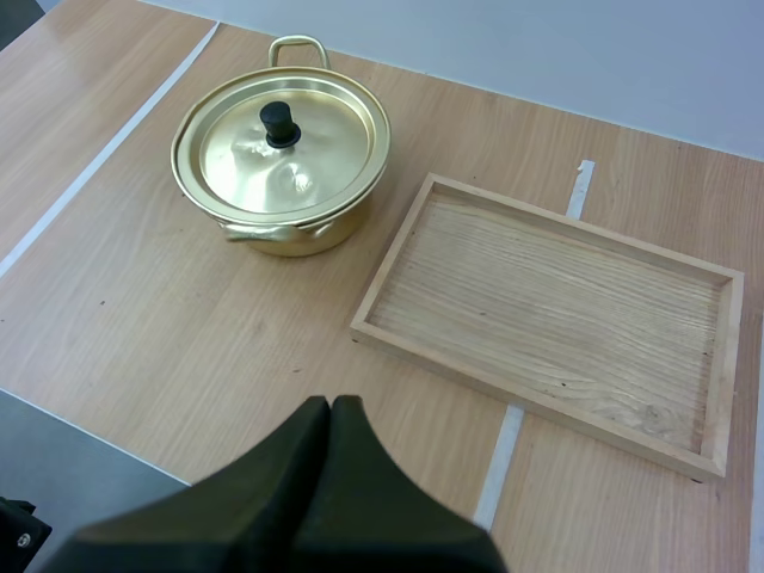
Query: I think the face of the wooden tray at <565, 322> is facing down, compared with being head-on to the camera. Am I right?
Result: no
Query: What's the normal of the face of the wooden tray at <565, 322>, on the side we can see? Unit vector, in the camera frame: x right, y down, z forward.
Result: (-0.04, -0.46, -0.89)
